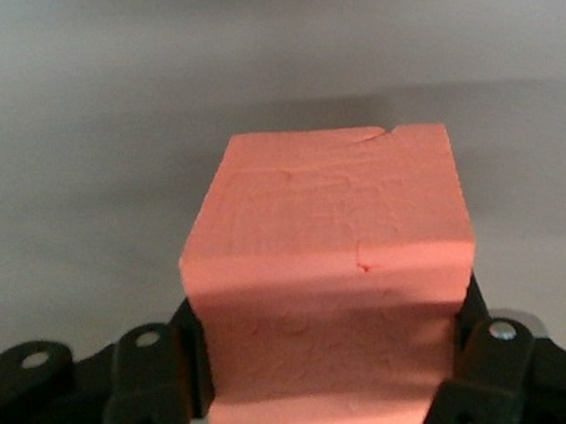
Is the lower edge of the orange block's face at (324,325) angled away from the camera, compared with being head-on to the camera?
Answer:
yes
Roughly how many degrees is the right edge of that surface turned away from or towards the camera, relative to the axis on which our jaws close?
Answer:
4 degrees away
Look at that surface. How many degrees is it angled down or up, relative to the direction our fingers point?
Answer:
13 degrees down
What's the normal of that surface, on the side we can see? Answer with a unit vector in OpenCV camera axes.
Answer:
[-0.07, 0.55, -0.83]
